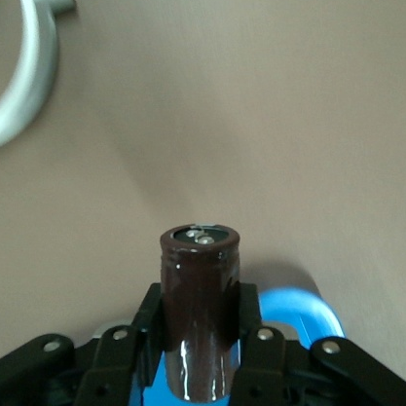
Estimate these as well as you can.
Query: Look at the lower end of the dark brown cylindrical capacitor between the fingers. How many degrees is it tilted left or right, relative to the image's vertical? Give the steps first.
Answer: Ends: lower (x=202, y=402); upper (x=201, y=224)
Result: 1° right
